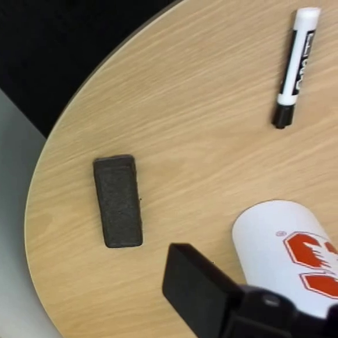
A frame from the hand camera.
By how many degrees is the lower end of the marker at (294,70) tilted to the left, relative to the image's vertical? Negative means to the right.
15

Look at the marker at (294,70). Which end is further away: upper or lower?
Lower

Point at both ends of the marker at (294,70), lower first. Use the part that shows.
(279,128) and (311,7)

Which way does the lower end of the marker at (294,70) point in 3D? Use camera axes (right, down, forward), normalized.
[-0.09, 0.89, 0.44]

